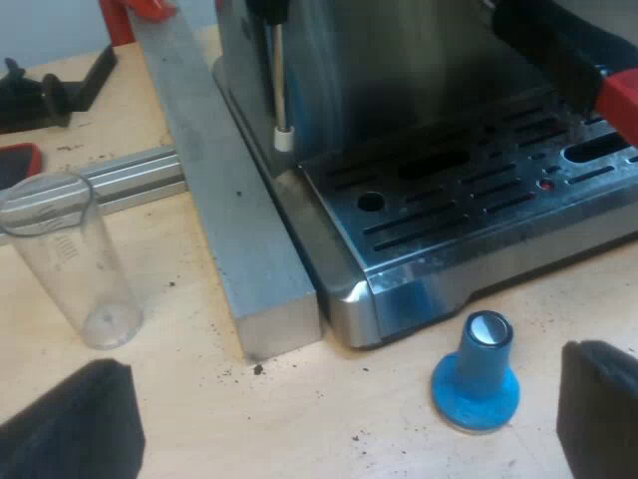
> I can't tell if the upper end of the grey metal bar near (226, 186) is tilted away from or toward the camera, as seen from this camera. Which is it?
Away
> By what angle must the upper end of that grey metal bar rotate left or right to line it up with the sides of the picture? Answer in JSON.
{"turn": "right", "degrees": 22}
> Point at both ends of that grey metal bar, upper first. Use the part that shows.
(150, 3) and (293, 350)
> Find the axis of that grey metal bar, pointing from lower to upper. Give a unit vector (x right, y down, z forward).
x=-0.35, y=-0.66, z=0.67
